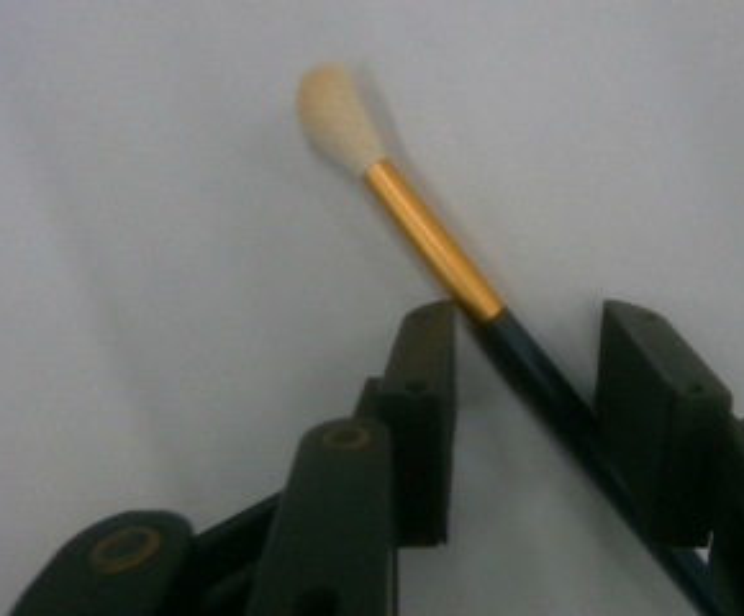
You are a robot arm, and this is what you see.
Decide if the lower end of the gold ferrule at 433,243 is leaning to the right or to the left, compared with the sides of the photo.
right
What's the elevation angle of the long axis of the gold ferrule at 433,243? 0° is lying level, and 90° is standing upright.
0°
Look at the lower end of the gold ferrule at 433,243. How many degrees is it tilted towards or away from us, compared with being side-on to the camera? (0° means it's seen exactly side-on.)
towards by 7°
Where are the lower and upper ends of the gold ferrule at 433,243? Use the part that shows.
492,317 and 371,165
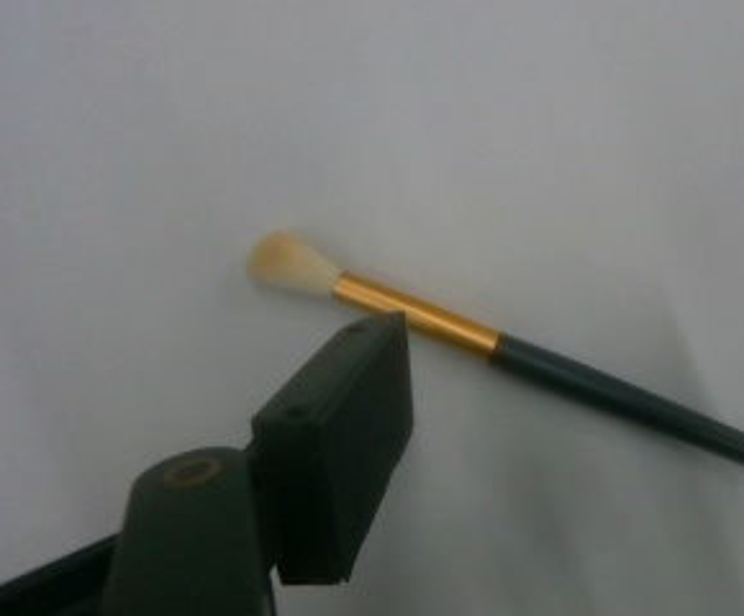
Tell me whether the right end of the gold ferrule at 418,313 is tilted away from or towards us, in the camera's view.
towards
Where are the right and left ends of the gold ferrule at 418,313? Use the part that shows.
496,344 and 337,280
